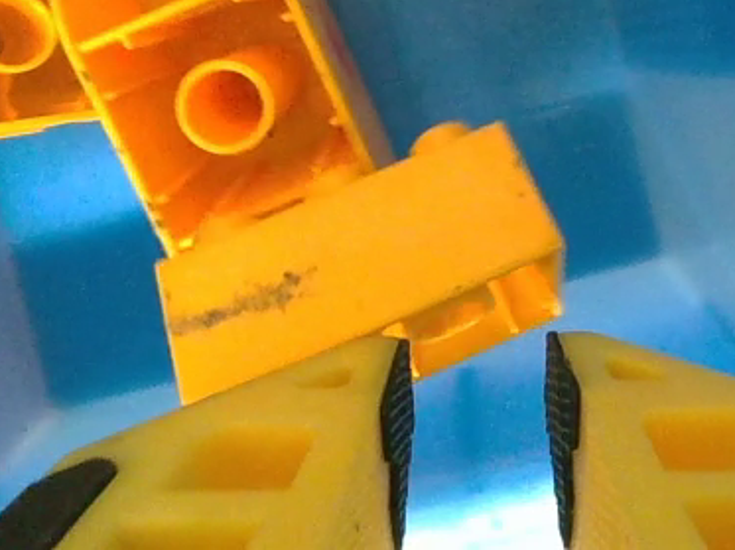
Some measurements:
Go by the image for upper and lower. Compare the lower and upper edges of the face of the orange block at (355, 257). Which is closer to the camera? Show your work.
Normal (right, down, forward): x=-0.31, y=-0.26, z=-0.92
Result: Lower.
